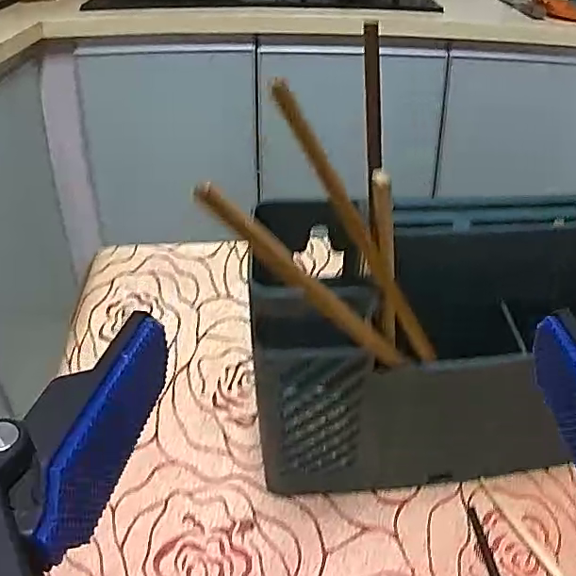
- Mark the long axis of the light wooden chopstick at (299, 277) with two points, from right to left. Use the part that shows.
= (401, 367) and (199, 184)
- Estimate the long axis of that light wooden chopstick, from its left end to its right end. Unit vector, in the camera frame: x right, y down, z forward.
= x=0.53, y=0.46, z=0.71
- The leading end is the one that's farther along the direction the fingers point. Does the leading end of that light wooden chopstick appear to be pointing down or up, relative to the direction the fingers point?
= down
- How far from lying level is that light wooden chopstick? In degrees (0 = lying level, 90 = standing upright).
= 54 degrees
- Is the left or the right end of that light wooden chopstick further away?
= right
